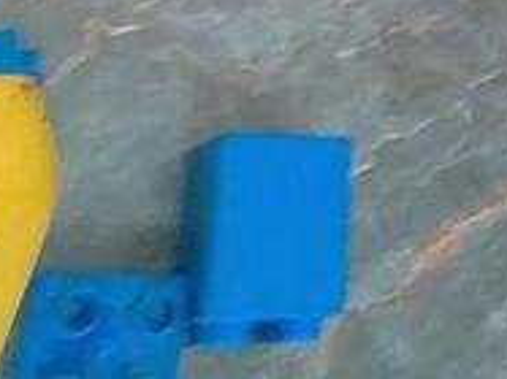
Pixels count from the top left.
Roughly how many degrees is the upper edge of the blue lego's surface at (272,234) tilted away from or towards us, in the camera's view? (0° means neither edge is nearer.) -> 3° away from us
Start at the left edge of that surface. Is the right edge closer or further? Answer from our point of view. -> further
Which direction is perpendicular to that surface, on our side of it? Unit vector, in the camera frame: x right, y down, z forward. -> (0.27, -0.08, -0.96)
